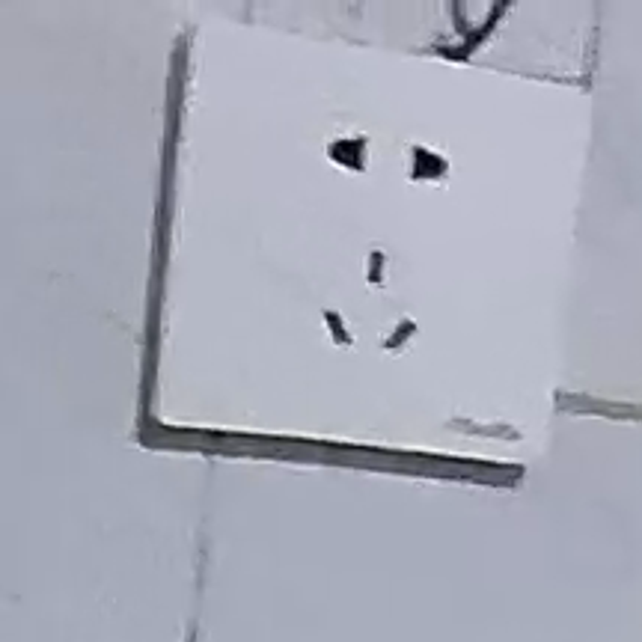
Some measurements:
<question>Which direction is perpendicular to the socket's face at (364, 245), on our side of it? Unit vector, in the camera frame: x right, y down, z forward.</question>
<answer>(0.31, 0.03, -0.95)</answer>
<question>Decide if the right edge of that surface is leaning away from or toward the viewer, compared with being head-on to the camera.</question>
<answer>away from the viewer</answer>
